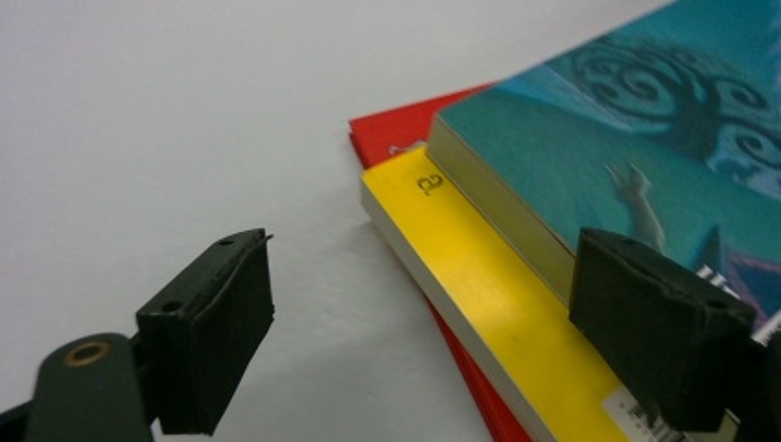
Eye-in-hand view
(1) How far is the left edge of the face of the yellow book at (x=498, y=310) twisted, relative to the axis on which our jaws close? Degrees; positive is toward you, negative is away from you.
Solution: 0
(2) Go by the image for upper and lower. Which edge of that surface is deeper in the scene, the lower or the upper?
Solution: The upper edge.
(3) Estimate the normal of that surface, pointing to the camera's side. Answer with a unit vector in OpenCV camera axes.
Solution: (0.00, -0.53, -0.85)
